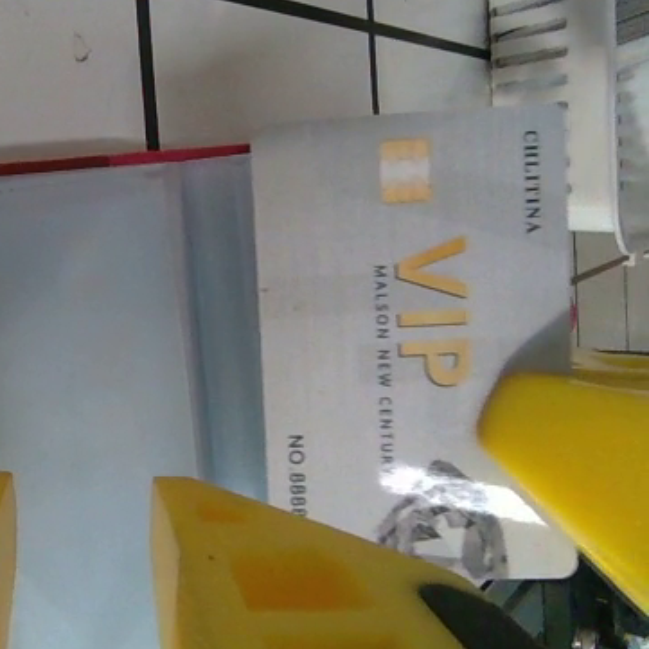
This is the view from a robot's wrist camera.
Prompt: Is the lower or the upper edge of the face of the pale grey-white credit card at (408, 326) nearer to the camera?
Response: Upper.

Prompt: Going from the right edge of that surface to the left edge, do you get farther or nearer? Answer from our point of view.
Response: Nearer.

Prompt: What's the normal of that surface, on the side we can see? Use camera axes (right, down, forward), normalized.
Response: (0.18, 0.16, -0.97)

